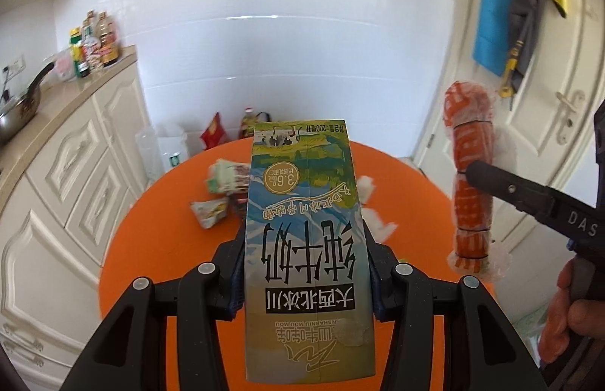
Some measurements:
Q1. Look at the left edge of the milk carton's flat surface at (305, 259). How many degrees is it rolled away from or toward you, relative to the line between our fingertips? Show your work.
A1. Normal (right, down, forward): (-0.03, -0.43, -0.90)
Line between the fingertips: (1.00, 0.00, 0.02)
Result: away from me by 3 degrees

